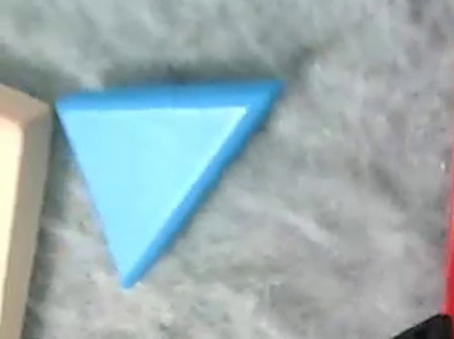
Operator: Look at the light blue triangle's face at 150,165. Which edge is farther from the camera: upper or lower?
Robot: The lower edge
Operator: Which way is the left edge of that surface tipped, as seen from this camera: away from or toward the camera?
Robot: Away
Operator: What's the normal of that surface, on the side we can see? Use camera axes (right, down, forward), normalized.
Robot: [-0.39, 0.41, -0.83]
